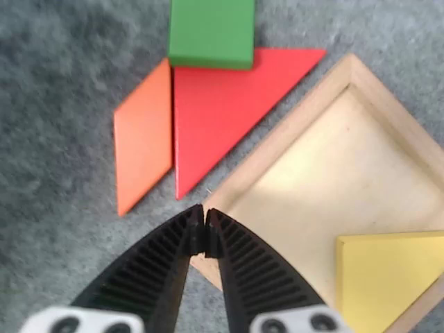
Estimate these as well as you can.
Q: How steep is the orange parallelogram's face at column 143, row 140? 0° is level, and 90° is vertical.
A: 0 deg
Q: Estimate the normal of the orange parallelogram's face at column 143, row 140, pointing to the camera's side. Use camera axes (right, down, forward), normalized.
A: [0.02, 0.12, -0.99]
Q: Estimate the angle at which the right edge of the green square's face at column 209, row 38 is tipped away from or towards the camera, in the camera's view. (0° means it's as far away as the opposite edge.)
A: away from the camera by 5 deg
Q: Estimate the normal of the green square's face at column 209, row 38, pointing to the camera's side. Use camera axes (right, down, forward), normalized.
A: [0.11, -0.05, -0.99]
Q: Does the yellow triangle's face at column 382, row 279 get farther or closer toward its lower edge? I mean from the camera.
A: farther
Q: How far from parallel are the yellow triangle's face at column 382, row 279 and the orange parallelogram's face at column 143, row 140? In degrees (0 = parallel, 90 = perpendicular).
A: 1 deg
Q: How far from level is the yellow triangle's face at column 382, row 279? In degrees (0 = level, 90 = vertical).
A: 1 deg
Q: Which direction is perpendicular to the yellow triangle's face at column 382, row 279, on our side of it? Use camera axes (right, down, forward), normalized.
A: [0.03, 0.14, -0.99]
